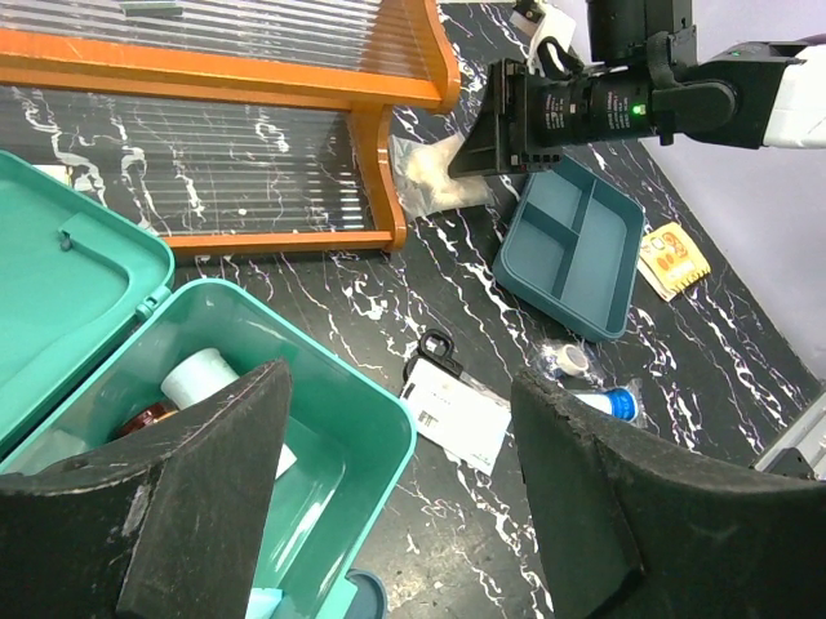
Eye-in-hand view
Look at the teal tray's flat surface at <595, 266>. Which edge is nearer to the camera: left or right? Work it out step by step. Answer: Normal (right, down, forward): (0.38, -0.41, -0.83)
Result: the left edge
